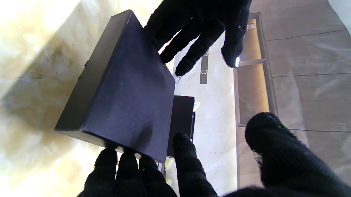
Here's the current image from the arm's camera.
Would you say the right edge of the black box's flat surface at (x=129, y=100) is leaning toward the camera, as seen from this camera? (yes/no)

no

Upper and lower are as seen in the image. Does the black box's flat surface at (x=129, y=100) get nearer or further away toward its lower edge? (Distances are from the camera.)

nearer

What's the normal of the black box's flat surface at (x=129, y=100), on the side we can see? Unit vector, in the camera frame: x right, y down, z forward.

x=0.92, y=-0.13, z=-0.38

